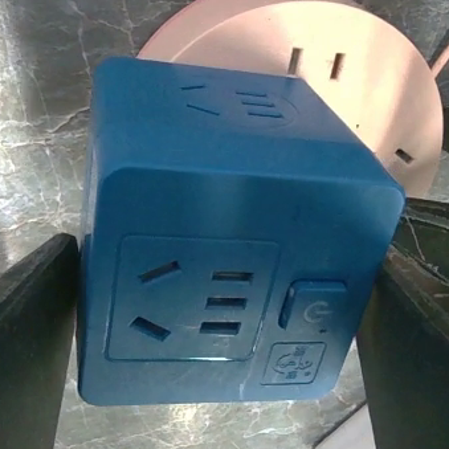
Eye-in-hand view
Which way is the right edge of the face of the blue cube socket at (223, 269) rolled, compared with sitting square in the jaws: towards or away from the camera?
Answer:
Away.
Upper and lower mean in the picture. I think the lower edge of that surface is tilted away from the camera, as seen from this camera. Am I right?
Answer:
Yep.
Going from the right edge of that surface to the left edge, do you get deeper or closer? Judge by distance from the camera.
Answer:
Closer.
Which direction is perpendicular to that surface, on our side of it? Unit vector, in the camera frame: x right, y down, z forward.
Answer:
[0.17, 0.54, -0.82]
